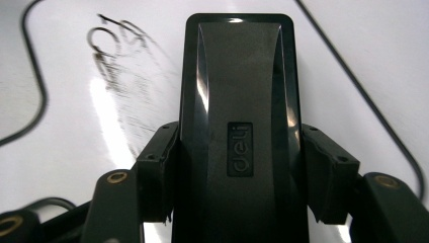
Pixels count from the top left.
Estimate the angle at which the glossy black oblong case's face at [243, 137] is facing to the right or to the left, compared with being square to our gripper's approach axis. 4 degrees left.
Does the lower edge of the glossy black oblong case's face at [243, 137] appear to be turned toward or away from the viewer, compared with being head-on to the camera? Toward.
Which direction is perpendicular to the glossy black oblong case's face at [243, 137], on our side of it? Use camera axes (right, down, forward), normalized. x=-0.05, y=-0.24, z=-0.97
